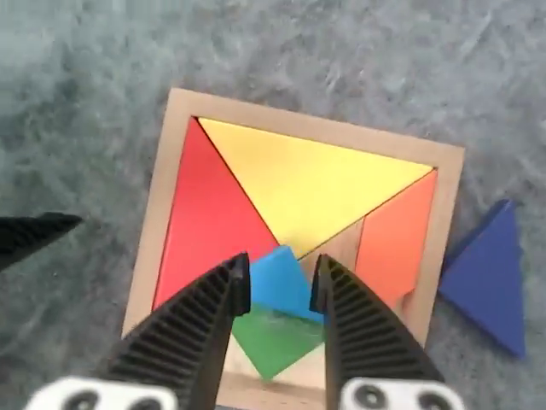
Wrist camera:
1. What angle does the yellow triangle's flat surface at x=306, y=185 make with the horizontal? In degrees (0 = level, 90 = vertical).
2 deg
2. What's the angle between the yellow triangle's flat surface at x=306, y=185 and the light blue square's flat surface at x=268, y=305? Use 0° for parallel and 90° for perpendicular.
6 deg
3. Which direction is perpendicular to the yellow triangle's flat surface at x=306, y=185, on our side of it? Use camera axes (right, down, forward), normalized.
(0.00, 0.02, -1.00)
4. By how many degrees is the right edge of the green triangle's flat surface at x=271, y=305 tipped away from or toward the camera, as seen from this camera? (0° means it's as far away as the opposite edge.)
toward by 1 deg
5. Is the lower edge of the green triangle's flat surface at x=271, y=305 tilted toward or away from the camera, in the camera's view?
away
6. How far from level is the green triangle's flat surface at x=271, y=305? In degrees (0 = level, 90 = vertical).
6 deg
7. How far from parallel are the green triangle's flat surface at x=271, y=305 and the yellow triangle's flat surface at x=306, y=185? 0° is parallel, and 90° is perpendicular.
6 deg
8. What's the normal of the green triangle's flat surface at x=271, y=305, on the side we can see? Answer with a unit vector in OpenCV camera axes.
(-0.01, 0.13, -0.99)
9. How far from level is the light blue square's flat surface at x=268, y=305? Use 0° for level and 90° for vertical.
6 deg
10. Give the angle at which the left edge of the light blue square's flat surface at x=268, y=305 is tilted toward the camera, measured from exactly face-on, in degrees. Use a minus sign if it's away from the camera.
-2
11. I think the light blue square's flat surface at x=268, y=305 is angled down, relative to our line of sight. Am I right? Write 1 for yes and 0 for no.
1
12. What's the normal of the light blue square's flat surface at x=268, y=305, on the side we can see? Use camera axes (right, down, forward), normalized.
(-0.02, 0.13, -0.99)
